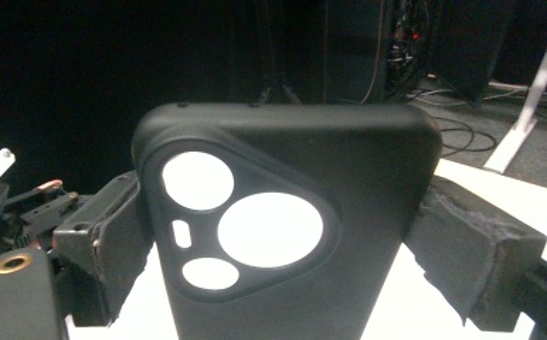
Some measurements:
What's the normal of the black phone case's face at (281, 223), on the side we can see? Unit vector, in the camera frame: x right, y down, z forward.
(0.10, 0.45, -0.89)
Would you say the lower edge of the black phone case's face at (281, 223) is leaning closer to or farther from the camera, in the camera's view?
farther
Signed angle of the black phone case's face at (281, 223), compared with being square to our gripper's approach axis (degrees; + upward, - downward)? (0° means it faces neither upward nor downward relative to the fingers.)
-9
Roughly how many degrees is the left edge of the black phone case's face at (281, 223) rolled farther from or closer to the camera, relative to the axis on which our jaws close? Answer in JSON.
{"direction": "closer", "degrees": 1}
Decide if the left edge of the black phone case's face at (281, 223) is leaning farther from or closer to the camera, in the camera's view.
closer
